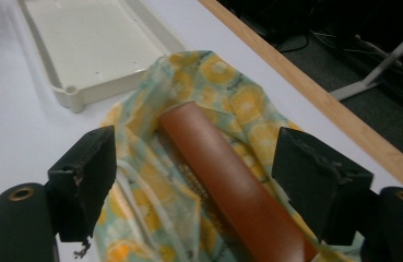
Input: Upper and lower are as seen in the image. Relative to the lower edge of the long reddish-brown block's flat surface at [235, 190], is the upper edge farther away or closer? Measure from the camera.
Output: Farther away
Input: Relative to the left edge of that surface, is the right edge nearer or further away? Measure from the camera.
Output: Further away
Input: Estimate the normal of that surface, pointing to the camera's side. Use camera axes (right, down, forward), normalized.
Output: x=0.17, y=-0.55, z=-0.82
